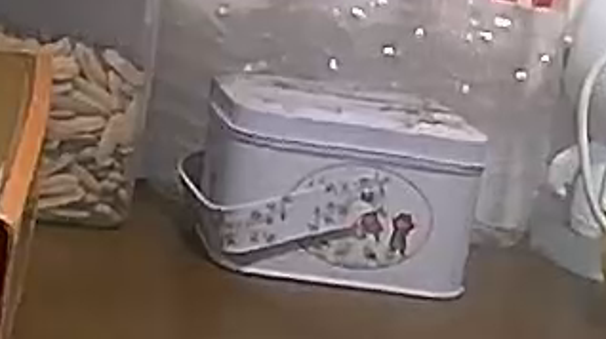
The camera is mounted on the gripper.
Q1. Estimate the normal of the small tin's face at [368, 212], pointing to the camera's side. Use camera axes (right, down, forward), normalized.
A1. [0.27, 0.20, -0.94]

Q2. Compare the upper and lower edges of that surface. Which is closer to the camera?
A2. The upper edge.

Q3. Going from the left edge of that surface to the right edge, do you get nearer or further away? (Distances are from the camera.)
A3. Further away.

